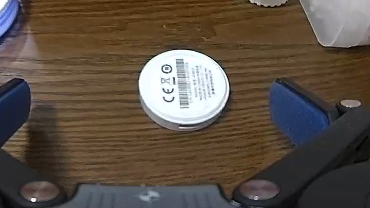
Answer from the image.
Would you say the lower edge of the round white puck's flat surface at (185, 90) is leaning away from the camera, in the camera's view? Nope
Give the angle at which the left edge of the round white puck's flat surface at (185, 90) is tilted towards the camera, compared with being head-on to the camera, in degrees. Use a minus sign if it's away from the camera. 7
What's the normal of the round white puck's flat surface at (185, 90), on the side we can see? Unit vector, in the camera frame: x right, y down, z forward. (0.11, -0.50, -0.86)
